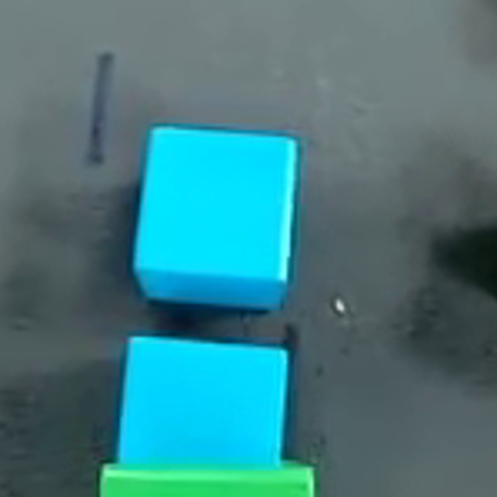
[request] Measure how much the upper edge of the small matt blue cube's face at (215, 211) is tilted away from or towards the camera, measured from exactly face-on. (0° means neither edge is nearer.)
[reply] 18° away
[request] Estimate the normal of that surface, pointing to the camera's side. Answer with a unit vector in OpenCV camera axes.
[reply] x=0.04, y=-0.26, z=-0.97
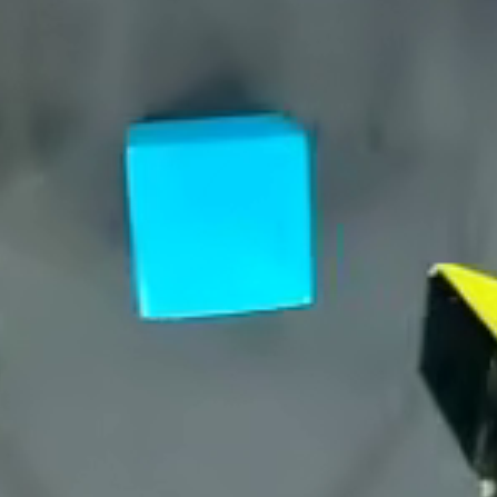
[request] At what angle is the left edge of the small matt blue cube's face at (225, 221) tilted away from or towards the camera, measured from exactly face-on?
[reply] 4° towards
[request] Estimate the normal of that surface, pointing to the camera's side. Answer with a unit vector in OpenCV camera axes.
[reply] x=0.10, y=0.30, z=-0.95
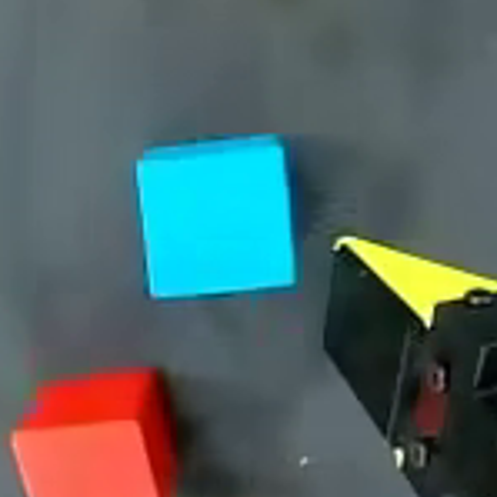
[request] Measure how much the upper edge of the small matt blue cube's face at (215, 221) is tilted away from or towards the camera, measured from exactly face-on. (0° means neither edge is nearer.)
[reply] 10° towards
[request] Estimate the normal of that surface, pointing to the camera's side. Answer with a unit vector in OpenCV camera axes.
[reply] x=0.03, y=0.22, z=-0.98
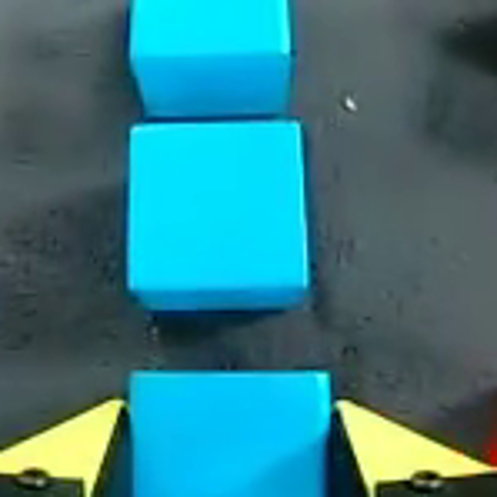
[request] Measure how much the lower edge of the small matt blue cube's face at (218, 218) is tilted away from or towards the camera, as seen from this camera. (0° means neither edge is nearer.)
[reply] 14° towards
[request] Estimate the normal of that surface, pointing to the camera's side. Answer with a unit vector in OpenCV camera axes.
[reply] x=0.02, y=-0.20, z=-0.98
